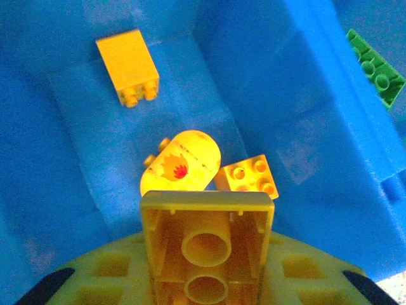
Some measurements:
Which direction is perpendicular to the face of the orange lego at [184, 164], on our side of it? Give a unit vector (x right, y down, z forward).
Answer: (0.13, -0.14, -0.98)
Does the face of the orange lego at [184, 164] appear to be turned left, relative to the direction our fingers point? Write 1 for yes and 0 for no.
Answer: 0
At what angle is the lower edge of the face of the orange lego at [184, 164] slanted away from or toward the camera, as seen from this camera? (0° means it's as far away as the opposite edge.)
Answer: Toward by 5°.
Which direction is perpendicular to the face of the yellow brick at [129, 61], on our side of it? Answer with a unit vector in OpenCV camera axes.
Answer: (0.17, -0.14, -0.97)
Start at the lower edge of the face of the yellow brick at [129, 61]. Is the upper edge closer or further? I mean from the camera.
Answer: Further.
